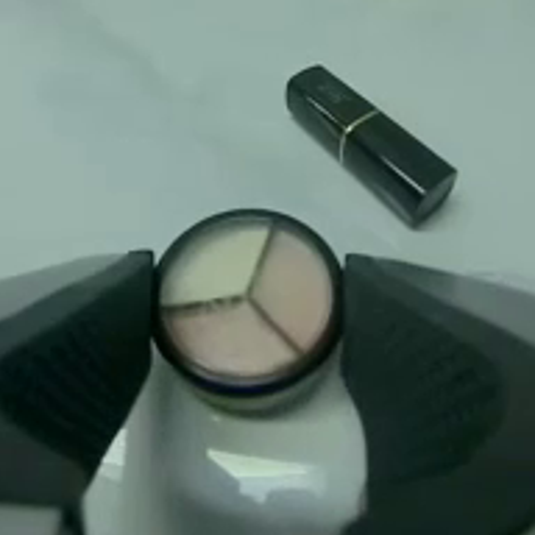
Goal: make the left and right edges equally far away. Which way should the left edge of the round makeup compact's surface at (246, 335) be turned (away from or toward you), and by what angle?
turn it toward me by 3°
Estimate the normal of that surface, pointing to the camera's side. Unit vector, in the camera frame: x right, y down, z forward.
x=0.00, y=0.03, z=-1.00
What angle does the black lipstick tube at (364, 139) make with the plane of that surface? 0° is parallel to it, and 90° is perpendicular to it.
23°
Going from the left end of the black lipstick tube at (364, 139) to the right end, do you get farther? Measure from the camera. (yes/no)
no
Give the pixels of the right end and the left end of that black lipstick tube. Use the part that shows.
(440, 204) and (291, 78)
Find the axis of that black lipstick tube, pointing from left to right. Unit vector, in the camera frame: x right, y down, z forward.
x=0.56, y=0.74, z=-0.37
